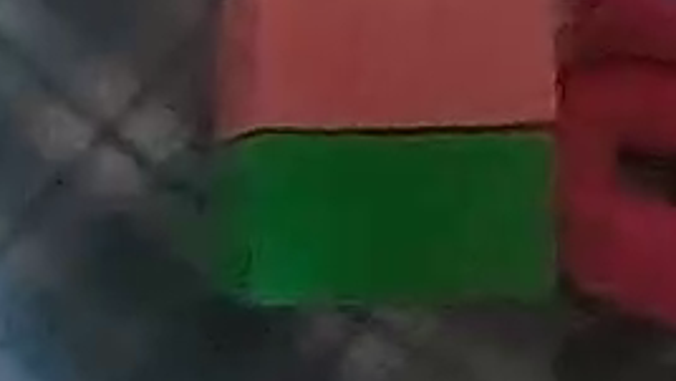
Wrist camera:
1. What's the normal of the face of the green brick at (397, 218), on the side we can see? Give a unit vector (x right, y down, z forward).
(0.20, 0.02, -0.98)
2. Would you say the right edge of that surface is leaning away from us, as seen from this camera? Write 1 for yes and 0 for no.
1
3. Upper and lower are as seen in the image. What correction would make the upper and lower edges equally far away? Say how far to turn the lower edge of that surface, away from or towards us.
Turn it towards us by 2°.
